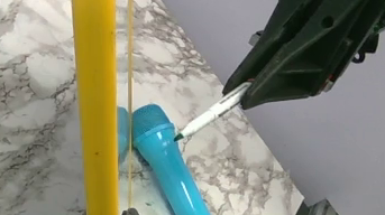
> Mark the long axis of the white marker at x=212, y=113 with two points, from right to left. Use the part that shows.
x=251, y=84 and x=175, y=141
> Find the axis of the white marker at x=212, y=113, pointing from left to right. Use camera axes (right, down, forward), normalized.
(0.68, -0.48, 0.55)
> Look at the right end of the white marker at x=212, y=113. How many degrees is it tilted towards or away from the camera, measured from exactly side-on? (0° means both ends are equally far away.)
35 degrees away.
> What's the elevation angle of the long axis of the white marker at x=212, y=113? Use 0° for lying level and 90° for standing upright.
32 degrees.
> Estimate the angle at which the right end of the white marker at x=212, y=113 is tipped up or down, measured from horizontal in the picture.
36 degrees up.
